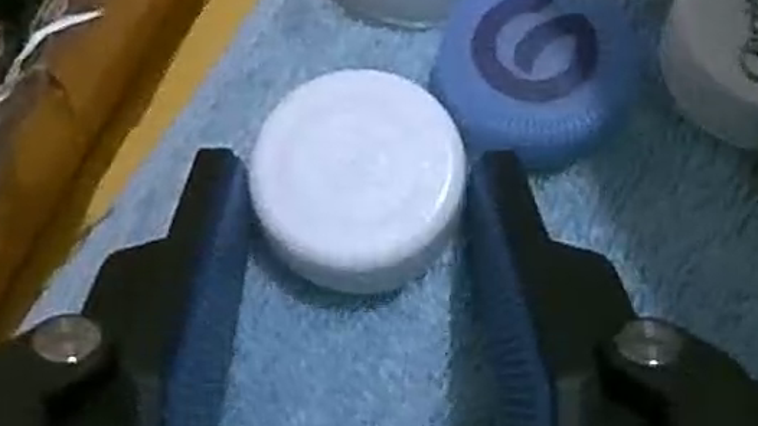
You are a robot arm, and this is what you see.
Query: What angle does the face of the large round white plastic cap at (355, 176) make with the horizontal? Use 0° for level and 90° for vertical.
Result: 5 deg
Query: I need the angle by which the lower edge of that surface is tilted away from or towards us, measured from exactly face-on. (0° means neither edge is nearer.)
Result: towards by 24 deg
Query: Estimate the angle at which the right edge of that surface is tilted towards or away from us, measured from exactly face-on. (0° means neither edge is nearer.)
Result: towards by 5 deg
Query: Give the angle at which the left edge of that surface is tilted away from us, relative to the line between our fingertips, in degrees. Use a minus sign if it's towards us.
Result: 5
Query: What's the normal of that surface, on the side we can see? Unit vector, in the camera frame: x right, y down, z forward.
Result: (-0.06, -0.36, -0.93)
